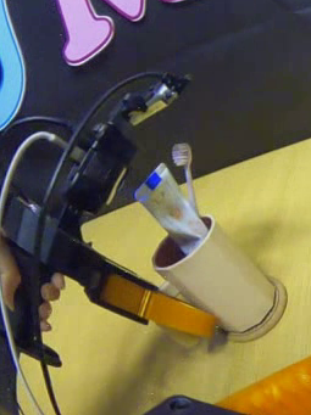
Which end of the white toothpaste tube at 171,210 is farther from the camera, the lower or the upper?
The lower end
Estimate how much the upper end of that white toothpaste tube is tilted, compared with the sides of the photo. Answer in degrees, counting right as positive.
-35
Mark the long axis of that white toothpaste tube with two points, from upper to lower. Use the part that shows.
146,172 and 198,246
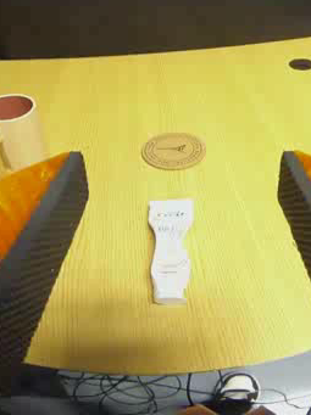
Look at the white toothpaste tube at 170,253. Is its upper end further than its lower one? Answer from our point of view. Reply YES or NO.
YES
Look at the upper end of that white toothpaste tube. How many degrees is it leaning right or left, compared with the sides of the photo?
Right by 1°
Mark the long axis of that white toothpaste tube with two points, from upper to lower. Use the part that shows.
171,198 and 169,306
